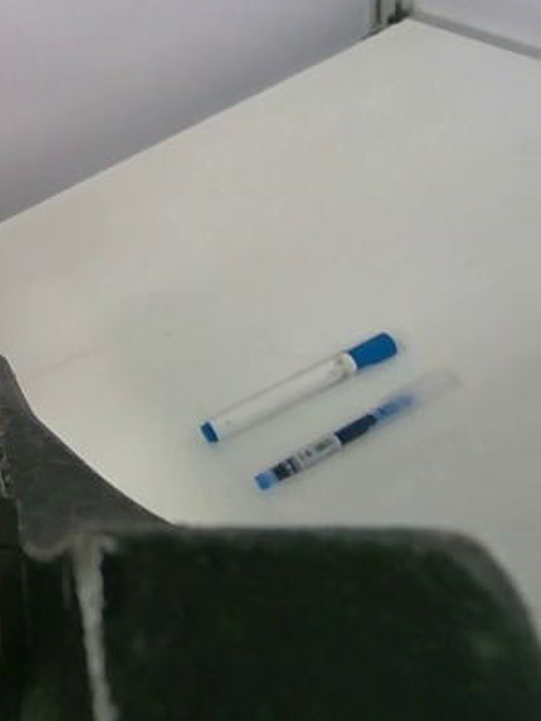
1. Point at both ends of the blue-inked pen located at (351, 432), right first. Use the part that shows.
(451, 373) and (258, 486)
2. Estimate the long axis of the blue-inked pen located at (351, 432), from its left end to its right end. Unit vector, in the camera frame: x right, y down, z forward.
x=0.78, y=-0.48, z=0.40
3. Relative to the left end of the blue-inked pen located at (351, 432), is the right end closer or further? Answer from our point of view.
further
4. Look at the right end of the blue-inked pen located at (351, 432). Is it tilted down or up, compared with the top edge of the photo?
up
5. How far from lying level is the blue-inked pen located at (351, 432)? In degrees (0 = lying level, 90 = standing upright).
2°
